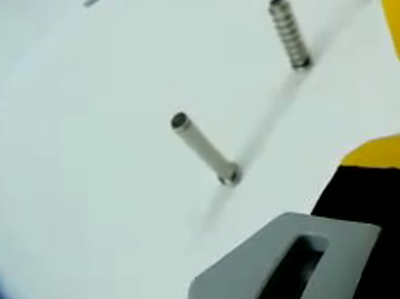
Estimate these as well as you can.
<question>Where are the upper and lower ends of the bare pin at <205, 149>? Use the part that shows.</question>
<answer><175, 115> and <237, 182></answer>
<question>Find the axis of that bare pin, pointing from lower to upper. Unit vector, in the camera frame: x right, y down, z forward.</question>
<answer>x=-0.49, y=-0.50, z=-0.72</answer>
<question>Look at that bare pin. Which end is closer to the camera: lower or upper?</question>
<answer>Upper</answer>
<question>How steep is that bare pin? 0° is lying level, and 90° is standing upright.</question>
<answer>89°</answer>
